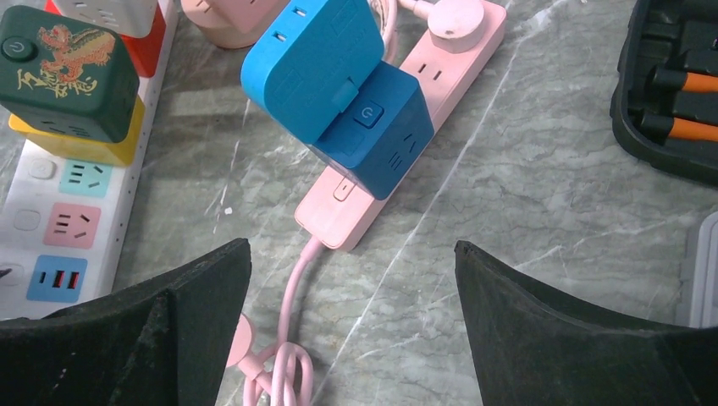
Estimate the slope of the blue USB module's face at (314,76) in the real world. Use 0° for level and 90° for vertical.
82 degrees

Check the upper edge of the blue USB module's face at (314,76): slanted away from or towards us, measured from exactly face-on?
Towards

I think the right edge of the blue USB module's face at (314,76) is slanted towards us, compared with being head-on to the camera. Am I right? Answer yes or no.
No

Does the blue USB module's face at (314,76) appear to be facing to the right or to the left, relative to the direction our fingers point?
Right

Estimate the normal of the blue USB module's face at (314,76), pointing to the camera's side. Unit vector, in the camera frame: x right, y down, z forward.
x=0.70, y=0.52, z=-0.49

